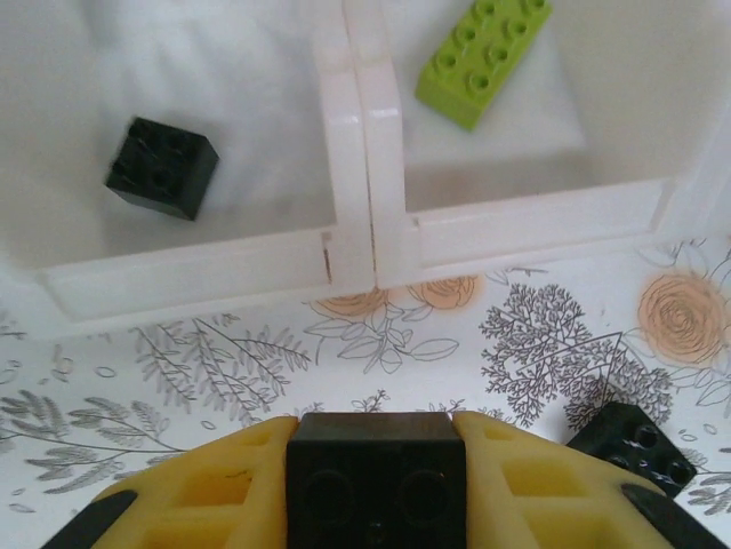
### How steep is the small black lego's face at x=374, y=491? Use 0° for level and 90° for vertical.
9 deg.

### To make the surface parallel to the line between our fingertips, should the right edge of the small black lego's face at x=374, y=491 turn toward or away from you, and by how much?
Turn it 1 deg toward me.

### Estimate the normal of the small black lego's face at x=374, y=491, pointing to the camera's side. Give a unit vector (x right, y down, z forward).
[-0.01, -0.03, -1.00]

